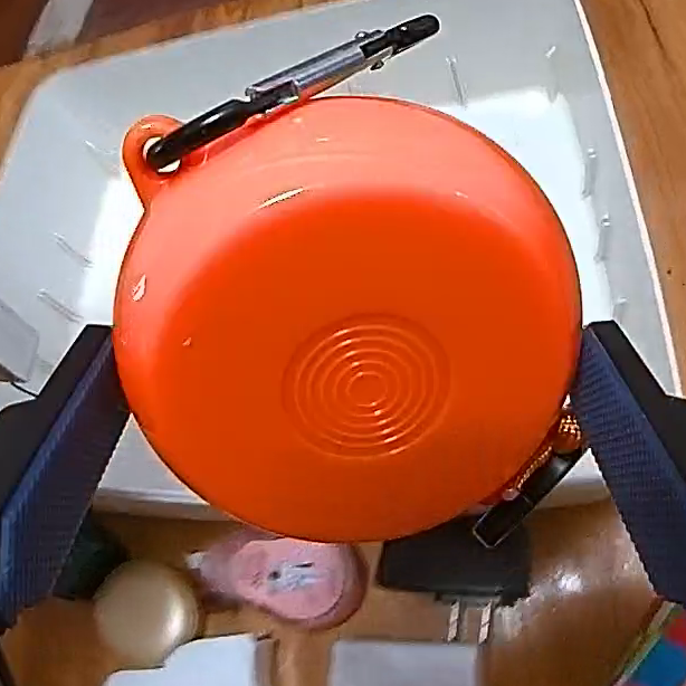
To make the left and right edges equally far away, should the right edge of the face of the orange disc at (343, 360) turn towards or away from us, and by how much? turn it towards us by 6°
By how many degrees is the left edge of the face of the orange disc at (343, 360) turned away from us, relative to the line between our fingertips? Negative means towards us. -6
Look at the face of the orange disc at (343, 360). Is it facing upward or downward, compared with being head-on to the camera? downward
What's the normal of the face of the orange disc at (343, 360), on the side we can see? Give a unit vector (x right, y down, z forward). x=0.09, y=0.46, z=-0.88
